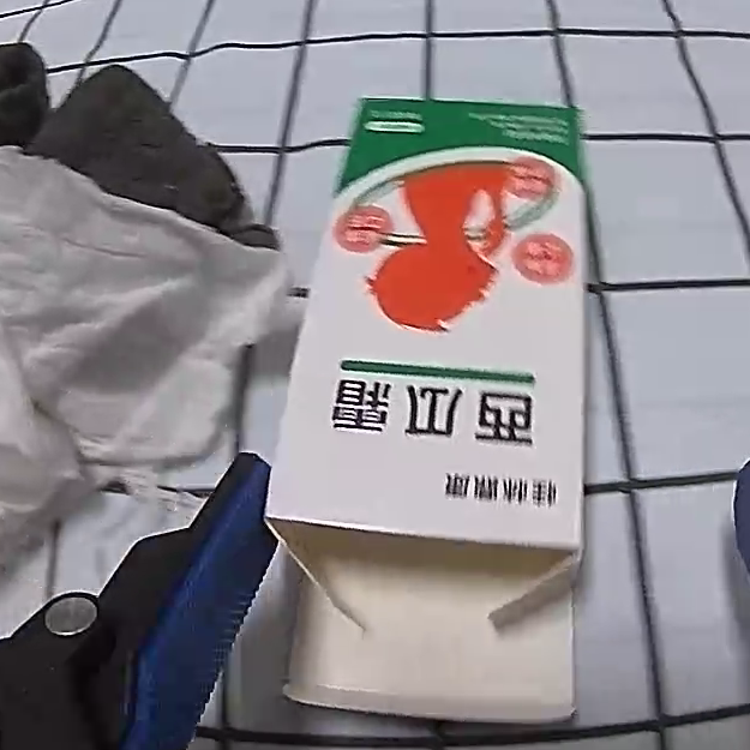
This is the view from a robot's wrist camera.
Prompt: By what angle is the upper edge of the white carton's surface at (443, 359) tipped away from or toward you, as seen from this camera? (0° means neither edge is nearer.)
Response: 30° away from me

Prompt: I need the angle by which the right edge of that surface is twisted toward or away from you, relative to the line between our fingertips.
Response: 3° away from me

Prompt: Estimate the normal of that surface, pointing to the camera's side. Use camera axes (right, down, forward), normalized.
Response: (-0.09, -0.48, -0.87)

